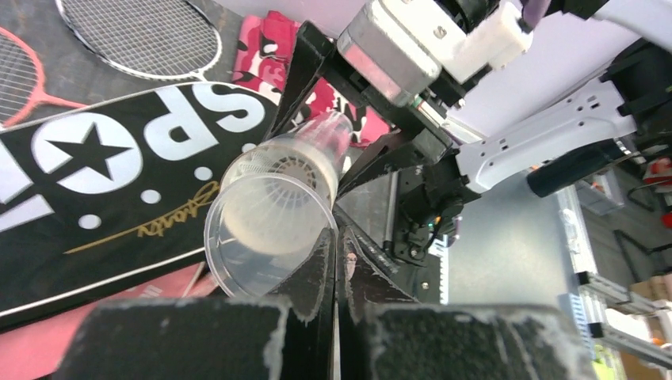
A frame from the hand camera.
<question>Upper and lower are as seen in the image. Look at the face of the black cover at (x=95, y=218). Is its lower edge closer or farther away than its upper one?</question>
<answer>closer</answer>
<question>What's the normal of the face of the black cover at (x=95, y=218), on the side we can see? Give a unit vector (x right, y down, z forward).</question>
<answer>(0.45, -0.51, -0.74)</answer>
